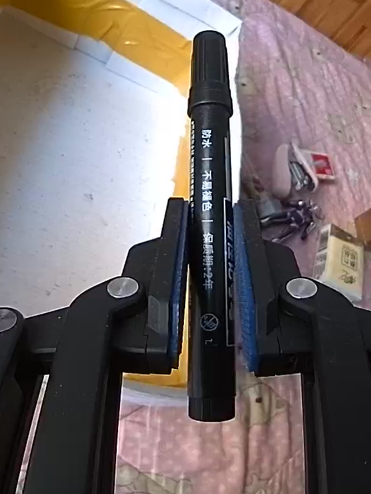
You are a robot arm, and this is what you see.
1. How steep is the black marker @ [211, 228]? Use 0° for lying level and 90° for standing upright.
13°
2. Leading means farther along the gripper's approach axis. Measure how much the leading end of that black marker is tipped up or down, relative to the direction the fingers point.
up by 45°
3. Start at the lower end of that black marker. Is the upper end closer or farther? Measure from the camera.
farther
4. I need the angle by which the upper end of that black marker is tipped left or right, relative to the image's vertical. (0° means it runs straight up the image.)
0°
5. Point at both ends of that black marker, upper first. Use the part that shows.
[212, 31] and [210, 421]
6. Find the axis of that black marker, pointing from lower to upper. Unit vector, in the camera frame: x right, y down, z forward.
x=0.02, y=-0.99, z=0.16
